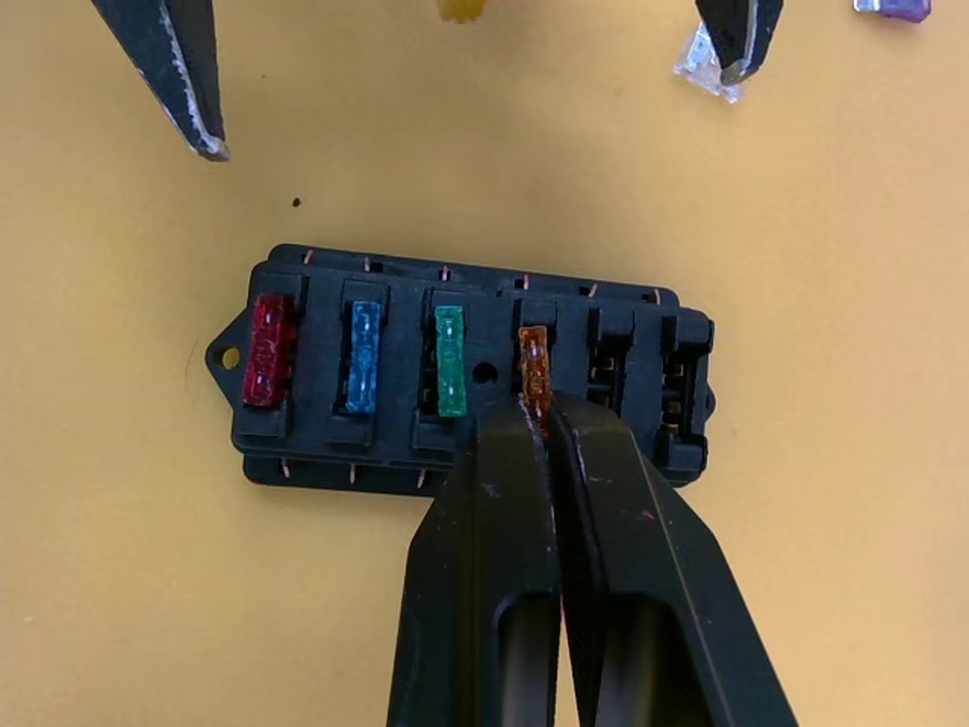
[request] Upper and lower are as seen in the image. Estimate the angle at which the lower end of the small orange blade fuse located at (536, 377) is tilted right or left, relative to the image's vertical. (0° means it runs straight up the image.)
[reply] Right by 5°
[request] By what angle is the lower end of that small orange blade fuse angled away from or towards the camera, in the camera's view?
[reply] Towards by 38°
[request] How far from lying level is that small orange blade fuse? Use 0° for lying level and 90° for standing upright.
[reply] 36°
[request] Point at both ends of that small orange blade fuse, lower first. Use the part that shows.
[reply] (540, 428) and (532, 327)
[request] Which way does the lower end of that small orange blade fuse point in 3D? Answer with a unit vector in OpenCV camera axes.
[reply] x=0.01, y=0.77, z=-0.64
